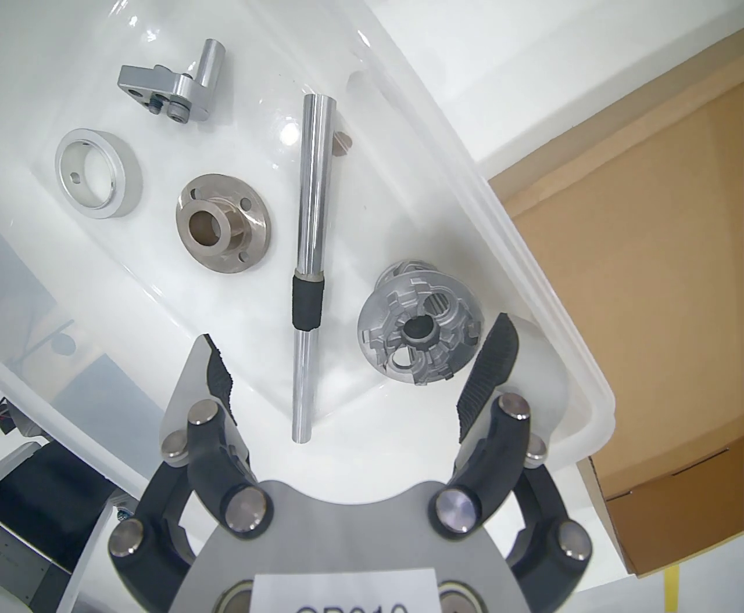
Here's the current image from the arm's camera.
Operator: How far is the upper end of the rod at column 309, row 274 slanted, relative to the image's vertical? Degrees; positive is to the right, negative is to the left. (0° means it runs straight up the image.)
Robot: 3
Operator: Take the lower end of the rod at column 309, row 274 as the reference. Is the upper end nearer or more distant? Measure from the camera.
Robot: nearer
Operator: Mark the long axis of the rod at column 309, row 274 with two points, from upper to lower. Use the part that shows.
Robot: column 319, row 94 and column 301, row 443
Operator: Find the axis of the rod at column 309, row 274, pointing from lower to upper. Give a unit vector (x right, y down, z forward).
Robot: (0.12, -0.93, -0.35)
